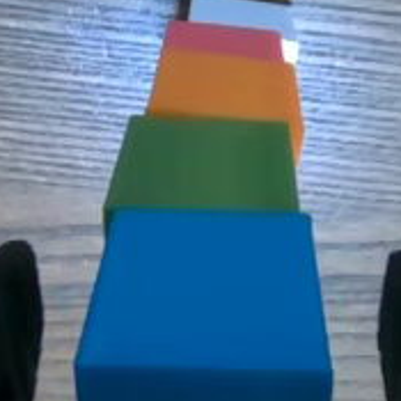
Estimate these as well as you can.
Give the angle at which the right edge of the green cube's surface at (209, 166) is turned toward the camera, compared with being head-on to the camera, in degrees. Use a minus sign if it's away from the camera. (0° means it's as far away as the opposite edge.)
-2
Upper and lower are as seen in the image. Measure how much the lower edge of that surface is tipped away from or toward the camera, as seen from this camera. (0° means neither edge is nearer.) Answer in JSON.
{"direction": "toward", "degrees": 50}
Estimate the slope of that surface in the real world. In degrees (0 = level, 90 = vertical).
81°
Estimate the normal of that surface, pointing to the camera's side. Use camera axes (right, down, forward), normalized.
[0.02, -0.74, -0.67]
